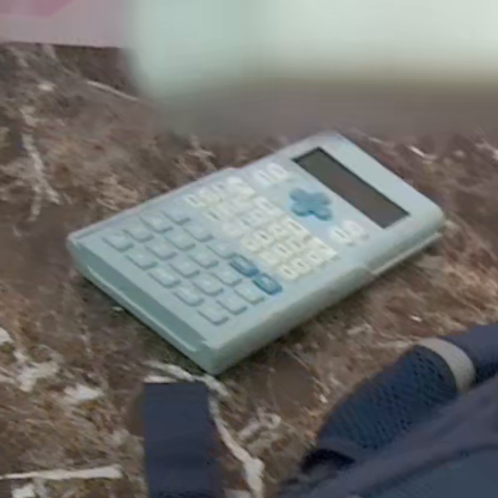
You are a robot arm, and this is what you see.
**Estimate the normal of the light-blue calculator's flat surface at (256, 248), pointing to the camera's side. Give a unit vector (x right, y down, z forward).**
x=0.06, y=-0.83, z=-0.55

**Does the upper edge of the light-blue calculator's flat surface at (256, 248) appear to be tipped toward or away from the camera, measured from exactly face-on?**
away from the camera

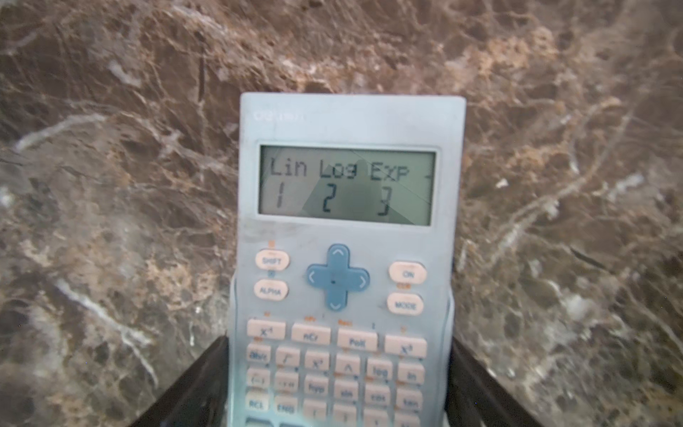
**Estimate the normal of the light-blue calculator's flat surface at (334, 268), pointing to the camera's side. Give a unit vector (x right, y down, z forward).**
x=-0.06, y=0.06, z=-1.00

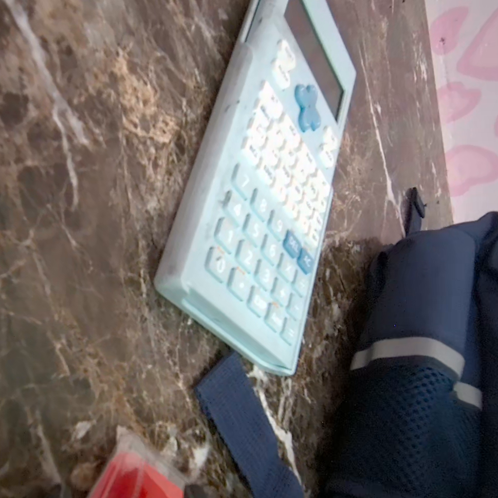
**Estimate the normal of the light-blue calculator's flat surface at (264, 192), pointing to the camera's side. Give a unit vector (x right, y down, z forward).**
x=0.83, y=-0.11, z=-0.54

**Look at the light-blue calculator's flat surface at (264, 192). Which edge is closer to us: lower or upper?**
the lower edge

